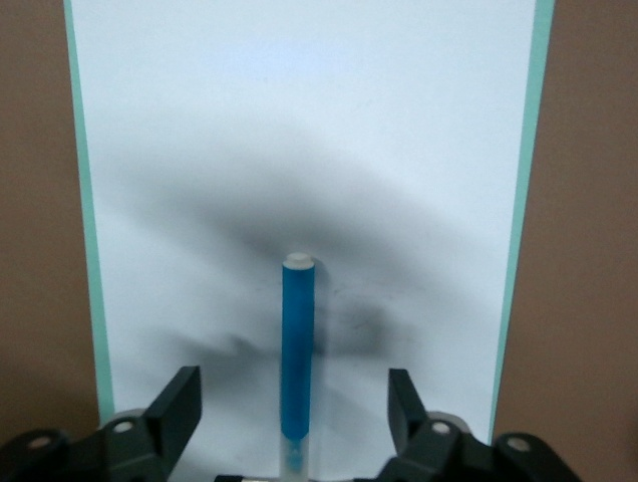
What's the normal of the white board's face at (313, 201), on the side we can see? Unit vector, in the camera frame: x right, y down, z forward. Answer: [-0.01, 0.19, -0.98]
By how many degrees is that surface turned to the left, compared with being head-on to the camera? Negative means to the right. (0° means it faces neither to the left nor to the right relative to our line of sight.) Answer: 1
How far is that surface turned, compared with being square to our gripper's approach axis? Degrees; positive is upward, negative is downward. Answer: -4
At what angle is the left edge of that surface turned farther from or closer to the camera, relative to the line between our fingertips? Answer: 0°.
